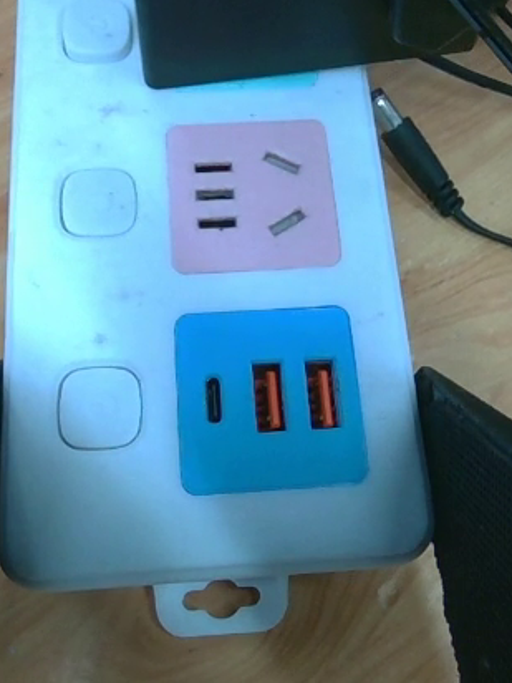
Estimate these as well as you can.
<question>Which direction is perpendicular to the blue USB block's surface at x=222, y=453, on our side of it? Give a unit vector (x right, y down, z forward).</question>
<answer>(0.07, -0.27, -0.96)</answer>
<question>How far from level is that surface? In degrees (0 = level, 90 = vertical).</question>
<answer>0 deg</answer>
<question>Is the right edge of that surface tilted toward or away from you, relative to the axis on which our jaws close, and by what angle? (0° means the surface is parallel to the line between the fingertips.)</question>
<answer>2 deg away</answer>
